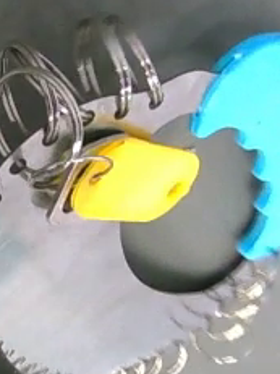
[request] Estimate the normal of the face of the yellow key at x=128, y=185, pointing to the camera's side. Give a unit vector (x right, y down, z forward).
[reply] [0.64, 0.56, -0.53]
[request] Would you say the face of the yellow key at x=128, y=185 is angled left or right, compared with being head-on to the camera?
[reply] right
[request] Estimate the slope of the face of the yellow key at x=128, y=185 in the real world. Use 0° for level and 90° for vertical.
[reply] 11 degrees
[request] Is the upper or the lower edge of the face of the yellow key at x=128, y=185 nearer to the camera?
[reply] upper
